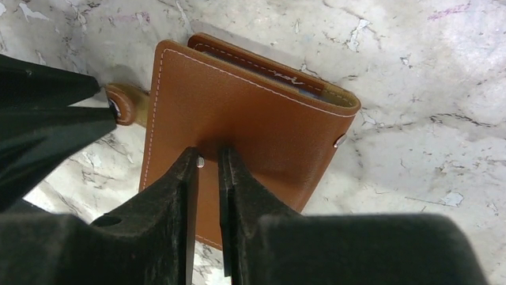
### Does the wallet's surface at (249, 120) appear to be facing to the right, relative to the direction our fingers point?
Nope.

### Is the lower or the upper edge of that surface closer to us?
Upper.

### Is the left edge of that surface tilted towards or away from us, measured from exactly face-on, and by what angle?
17° away.

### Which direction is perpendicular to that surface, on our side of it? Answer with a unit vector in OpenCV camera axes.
[-0.24, 0.56, -0.79]

